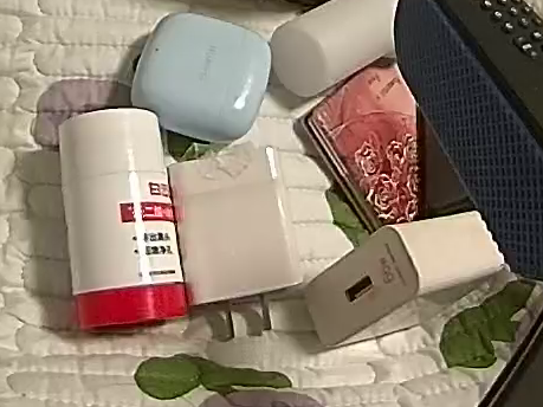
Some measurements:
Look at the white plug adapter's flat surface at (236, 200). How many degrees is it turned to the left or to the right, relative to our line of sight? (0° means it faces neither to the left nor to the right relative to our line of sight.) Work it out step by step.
Normal (right, down, forward): x=0.09, y=-0.34, z=-0.94
Result: right by 3 degrees

